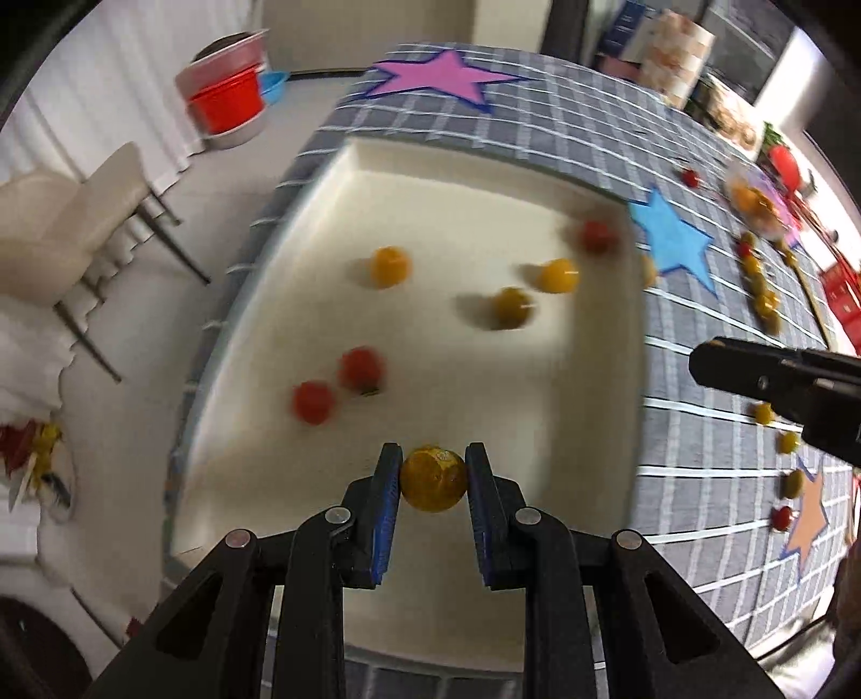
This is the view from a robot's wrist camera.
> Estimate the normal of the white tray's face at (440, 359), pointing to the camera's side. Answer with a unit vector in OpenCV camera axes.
(0.03, -0.37, -0.93)
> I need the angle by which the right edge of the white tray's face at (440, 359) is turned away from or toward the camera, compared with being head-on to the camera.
4° away from the camera
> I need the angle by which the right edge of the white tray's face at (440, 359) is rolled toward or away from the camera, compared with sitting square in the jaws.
2° away from the camera
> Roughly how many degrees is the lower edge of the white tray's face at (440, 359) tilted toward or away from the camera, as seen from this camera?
20° toward the camera
